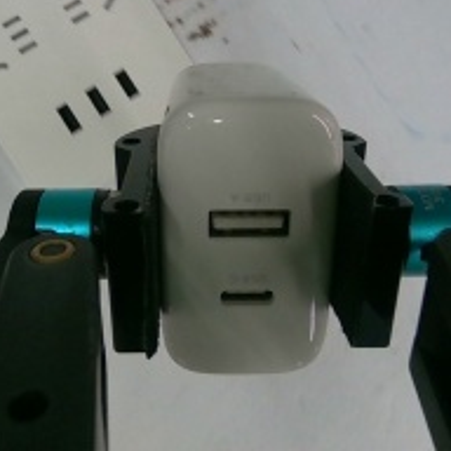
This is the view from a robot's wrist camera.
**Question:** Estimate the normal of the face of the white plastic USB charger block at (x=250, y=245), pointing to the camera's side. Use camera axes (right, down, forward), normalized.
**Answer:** x=0.09, y=0.37, z=-0.93

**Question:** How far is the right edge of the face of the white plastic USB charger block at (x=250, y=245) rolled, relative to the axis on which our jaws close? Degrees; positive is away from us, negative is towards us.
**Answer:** 0

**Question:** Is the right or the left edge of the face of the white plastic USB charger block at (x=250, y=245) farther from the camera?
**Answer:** right

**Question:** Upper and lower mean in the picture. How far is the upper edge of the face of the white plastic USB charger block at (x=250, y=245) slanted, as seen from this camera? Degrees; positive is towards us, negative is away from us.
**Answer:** 24

